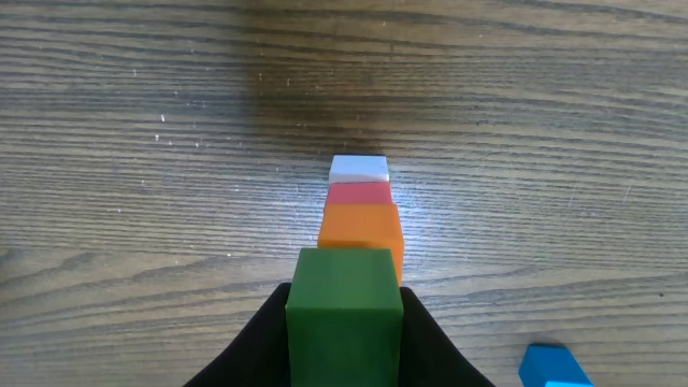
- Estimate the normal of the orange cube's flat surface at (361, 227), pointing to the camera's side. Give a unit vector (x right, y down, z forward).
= (-0.02, -0.88, -0.47)
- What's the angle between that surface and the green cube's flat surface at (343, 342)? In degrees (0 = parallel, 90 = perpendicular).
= 74 degrees
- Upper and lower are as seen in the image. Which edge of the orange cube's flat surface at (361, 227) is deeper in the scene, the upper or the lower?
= Upper
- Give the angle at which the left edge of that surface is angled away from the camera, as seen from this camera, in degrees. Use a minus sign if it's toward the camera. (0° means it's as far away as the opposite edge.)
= 0
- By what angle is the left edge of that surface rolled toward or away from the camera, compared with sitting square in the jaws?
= Away by 2 degrees
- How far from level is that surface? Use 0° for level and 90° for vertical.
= 85 degrees
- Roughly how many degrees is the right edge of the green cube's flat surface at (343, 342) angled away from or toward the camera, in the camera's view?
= Toward by 1 degree
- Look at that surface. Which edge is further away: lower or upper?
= Lower
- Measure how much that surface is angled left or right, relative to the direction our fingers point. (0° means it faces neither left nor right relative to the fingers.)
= 0 degrees
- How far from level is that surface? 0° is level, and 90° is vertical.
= 10 degrees
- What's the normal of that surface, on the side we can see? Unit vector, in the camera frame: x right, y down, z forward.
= (-0.02, 0.21, -0.98)
